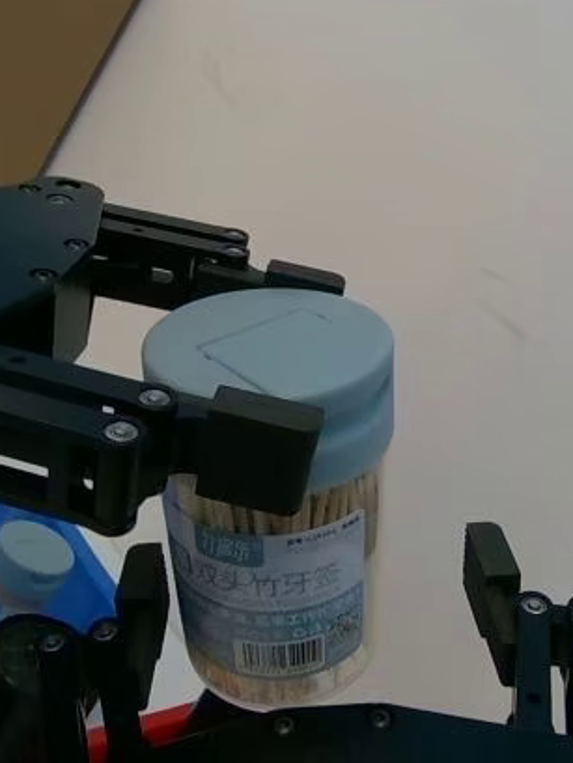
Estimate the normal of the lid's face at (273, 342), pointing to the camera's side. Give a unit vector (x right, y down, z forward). [0.02, -0.84, -0.54]
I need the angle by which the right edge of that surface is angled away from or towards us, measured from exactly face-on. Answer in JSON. {"direction": "away", "degrees": 1}
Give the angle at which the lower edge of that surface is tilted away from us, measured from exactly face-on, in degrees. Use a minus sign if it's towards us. -60
